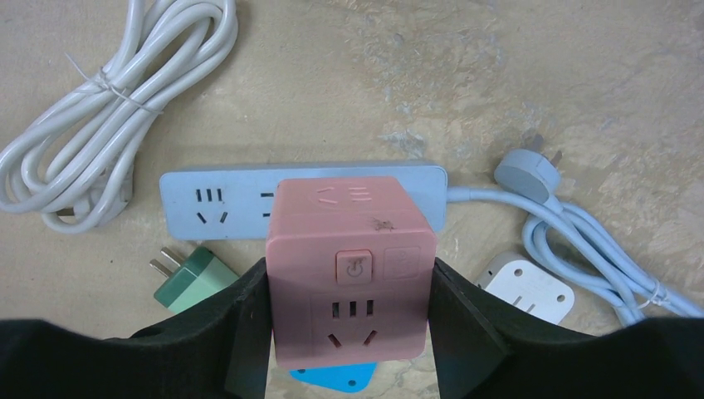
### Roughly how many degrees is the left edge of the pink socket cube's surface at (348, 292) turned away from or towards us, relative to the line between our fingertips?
7° towards us

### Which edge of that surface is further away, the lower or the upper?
the lower edge

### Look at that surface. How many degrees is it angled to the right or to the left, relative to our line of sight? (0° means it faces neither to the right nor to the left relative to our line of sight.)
7° to the right

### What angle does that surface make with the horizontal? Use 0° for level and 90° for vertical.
8°

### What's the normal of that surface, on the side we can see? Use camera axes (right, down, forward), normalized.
x=0.11, y=0.34, z=-0.94

